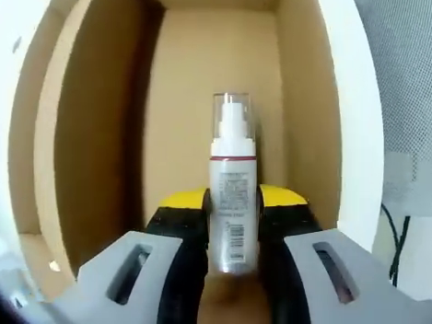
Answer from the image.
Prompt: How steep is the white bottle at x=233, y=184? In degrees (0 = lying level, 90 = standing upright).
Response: 9°.

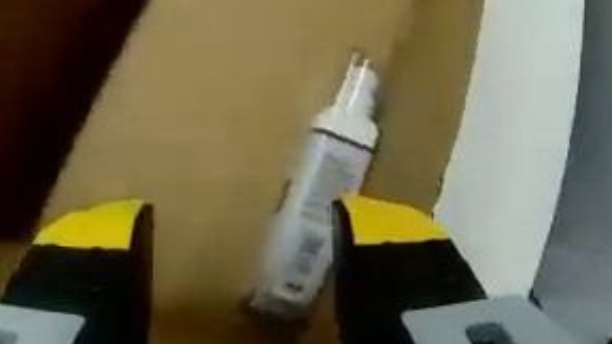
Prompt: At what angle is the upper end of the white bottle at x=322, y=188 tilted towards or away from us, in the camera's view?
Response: Away by 8°.

